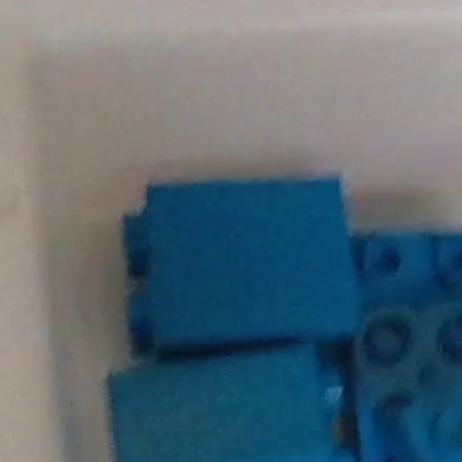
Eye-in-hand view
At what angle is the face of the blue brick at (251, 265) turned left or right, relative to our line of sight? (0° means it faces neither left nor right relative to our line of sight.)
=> right by 4°
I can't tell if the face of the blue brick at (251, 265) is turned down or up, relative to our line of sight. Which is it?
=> up
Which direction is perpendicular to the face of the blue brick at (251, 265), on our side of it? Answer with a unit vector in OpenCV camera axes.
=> [0.05, -0.33, -0.94]
